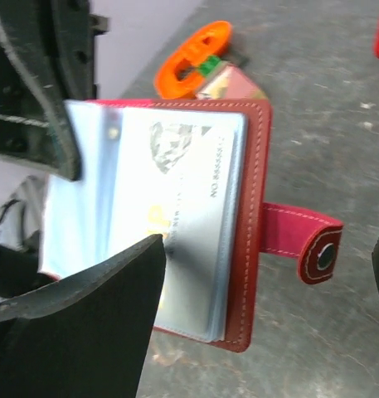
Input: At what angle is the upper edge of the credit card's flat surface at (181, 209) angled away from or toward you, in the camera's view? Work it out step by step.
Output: Normal (right, down, forward): (-0.59, -0.05, -0.81)
Result: 2° away from me.
